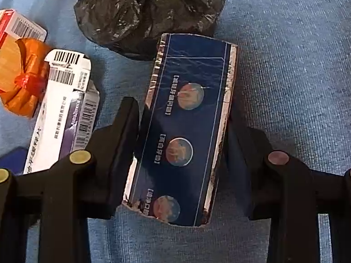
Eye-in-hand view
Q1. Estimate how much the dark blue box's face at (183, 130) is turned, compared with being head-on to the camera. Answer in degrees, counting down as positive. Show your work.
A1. Normal (right, down, forward): x=-0.23, y=-0.15, z=-0.96
Result: -9

